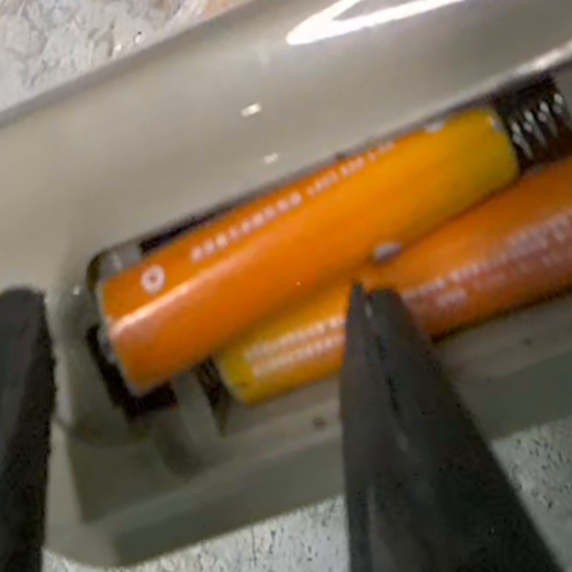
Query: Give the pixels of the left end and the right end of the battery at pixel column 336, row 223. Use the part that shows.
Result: column 105, row 341 and column 562, row 108
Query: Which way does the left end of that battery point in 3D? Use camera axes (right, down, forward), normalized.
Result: [-0.89, 0.40, 0.23]
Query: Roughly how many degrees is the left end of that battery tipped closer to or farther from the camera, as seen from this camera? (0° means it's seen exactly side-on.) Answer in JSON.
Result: {"direction": "farther", "degrees": 10}
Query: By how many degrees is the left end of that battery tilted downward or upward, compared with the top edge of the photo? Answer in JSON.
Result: {"direction": "down", "degrees": 27}
